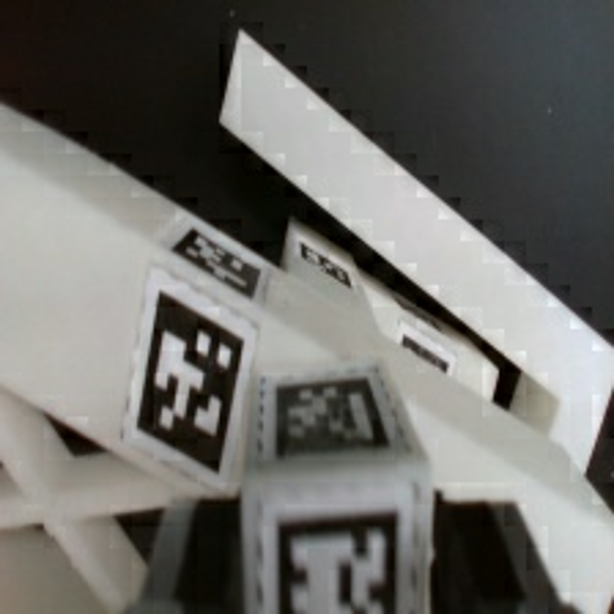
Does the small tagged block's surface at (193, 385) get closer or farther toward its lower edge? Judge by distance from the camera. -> Farther.
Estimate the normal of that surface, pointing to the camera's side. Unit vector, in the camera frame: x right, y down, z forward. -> (0.01, 0.23, -0.97)
